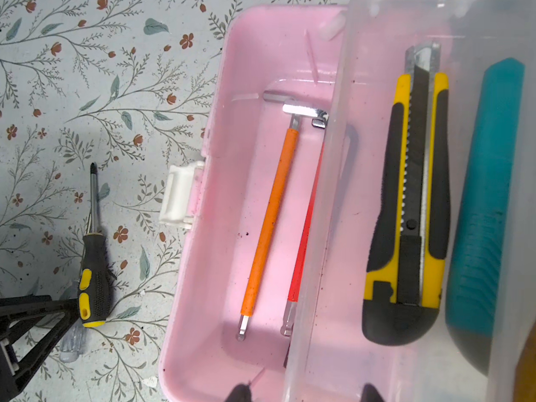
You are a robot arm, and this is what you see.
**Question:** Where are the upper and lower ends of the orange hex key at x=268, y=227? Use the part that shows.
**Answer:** x=297, y=115 and x=238, y=340

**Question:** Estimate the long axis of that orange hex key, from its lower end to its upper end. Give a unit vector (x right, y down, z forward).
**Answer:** [0.27, -0.95, 0.13]

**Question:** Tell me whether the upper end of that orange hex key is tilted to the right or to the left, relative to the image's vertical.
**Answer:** right

